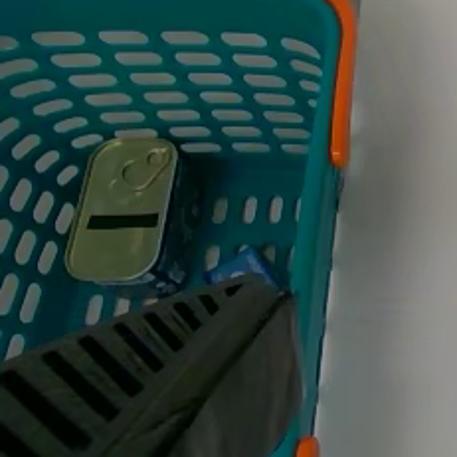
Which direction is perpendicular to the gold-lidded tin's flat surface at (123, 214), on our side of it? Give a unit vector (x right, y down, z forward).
(-0.37, -0.39, -0.84)
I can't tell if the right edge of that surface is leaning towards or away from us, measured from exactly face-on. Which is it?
Towards us
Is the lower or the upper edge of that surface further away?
The upper edge
